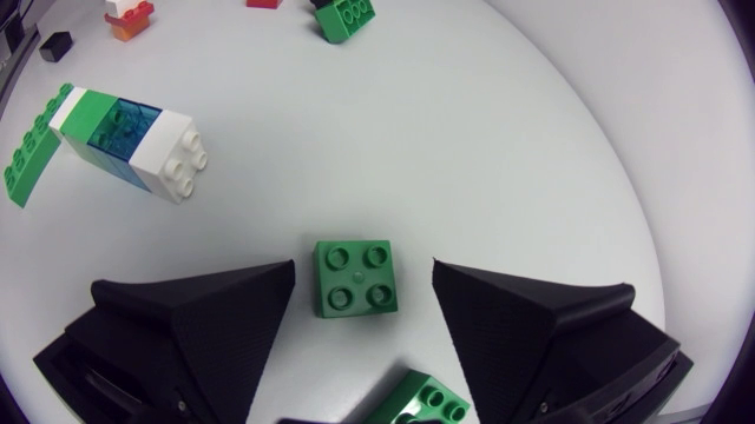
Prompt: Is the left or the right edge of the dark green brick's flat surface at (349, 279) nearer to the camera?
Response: Left.

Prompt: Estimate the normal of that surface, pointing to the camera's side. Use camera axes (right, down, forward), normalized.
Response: (0.28, -0.37, -0.89)

